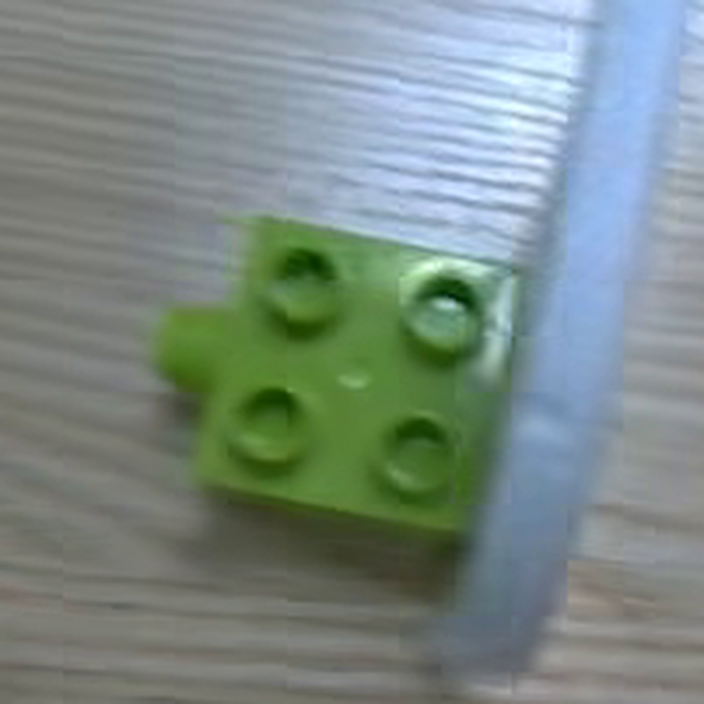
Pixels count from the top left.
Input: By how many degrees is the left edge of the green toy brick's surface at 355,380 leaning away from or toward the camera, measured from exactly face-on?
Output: away by 4°
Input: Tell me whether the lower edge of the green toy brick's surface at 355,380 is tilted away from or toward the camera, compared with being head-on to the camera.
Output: toward
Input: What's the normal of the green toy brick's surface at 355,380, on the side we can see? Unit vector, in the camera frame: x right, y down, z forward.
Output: [-0.07, -0.24, -0.97]
